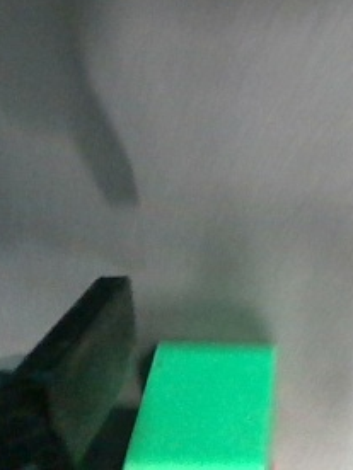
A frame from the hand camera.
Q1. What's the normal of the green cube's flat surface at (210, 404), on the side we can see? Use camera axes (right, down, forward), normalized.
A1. x=-0.06, y=-0.68, z=-0.73

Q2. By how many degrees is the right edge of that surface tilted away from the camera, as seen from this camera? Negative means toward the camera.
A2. -2

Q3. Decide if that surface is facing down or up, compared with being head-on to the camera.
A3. Up

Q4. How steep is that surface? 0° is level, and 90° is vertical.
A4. 90 degrees

